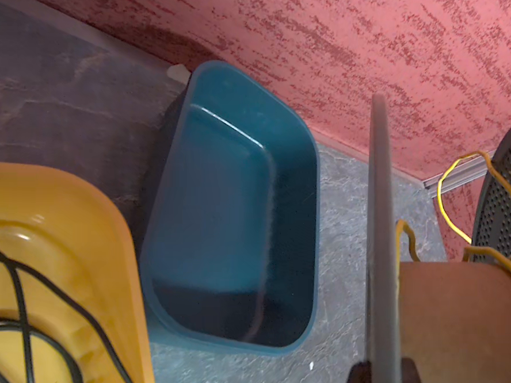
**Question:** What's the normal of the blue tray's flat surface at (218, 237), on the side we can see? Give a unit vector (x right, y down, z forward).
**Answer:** (0.65, -0.34, -0.69)

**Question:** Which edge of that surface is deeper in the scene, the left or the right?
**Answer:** the right edge

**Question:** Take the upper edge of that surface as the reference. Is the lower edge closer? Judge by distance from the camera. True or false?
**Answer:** true

